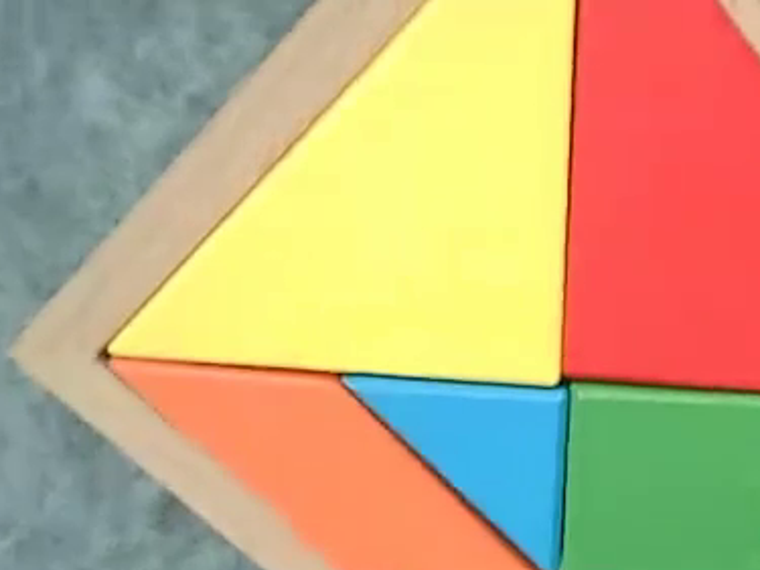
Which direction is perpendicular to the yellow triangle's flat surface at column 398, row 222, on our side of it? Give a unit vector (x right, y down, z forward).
(-0.26, 0.26, -0.93)

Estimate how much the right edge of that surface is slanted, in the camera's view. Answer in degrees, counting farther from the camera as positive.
-15

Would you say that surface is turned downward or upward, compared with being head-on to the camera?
Downward

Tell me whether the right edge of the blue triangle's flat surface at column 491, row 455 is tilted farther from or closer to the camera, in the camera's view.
Closer to the camera

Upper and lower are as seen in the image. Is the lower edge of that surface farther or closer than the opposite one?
Farther

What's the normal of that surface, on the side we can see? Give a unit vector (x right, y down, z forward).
(-0.25, 0.25, -0.94)

